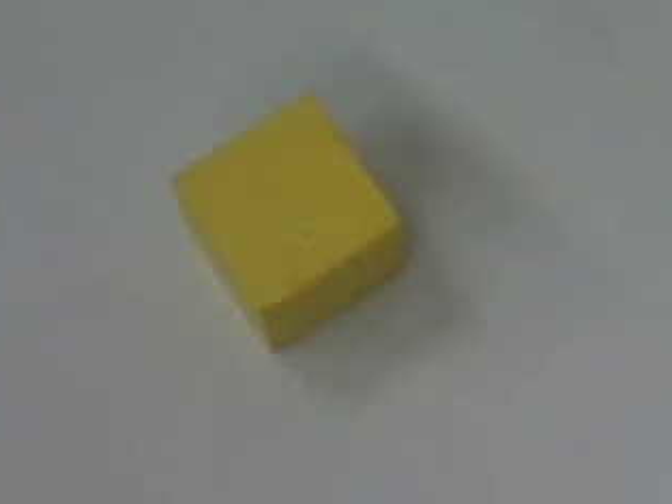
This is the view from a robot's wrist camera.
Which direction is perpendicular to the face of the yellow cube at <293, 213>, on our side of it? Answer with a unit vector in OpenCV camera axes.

(-0.01, -0.25, -0.97)

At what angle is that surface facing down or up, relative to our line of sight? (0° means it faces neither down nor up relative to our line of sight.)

15 degrees up

